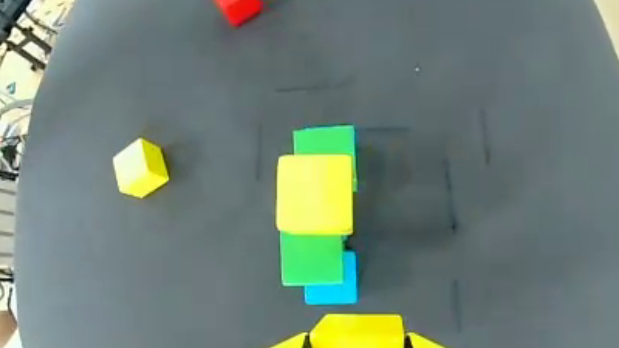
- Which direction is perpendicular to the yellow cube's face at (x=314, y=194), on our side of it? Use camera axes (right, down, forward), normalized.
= (-0.14, -0.23, -0.96)
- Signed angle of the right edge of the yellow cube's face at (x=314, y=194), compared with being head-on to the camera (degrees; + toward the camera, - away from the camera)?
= 7
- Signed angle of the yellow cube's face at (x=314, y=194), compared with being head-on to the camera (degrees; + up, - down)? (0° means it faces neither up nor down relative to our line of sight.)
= 10
